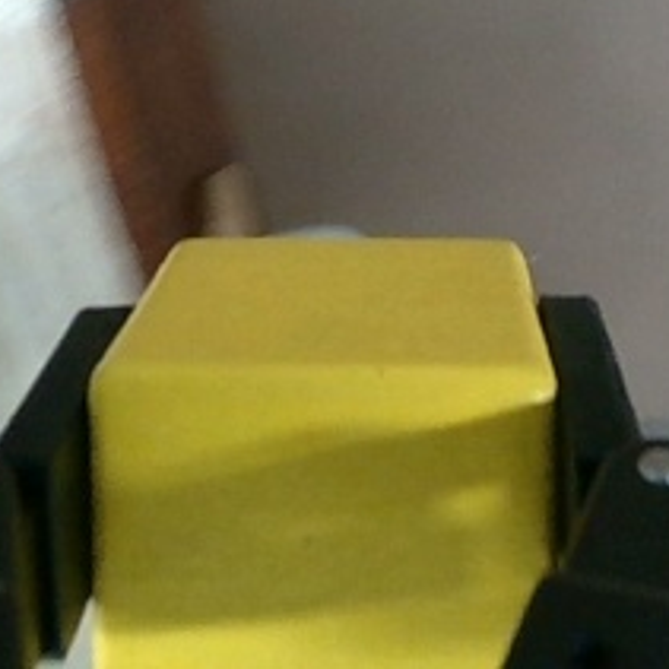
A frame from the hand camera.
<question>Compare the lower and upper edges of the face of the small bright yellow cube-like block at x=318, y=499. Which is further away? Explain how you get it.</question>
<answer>Normal (right, down, forward): [-0.06, 0.39, -0.92]
Result: the lower edge</answer>
